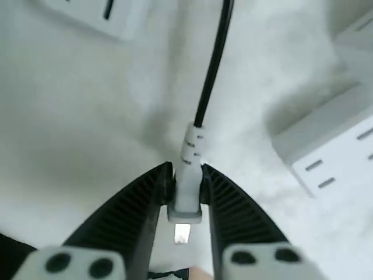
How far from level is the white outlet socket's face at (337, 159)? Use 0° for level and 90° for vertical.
2 degrees.
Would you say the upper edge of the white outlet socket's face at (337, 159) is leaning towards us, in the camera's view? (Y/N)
Y
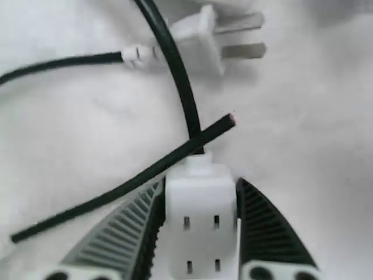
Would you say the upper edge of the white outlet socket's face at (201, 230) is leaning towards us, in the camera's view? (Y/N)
Y
